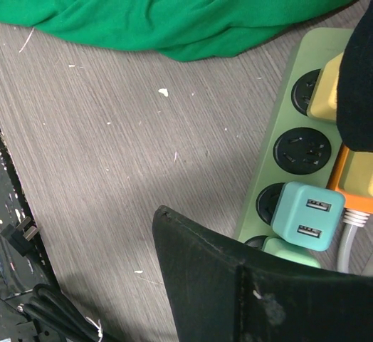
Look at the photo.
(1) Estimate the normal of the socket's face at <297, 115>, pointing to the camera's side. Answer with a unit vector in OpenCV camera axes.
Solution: x=-0.12, y=0.00, z=-0.99
